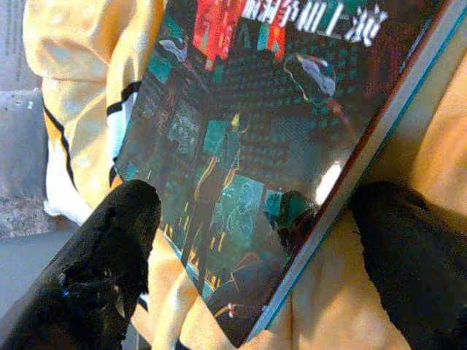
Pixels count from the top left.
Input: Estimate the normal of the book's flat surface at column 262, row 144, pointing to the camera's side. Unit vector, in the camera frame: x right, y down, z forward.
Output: x=-0.77, y=-0.04, z=-0.64
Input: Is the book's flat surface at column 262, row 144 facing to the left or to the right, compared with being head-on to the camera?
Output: left
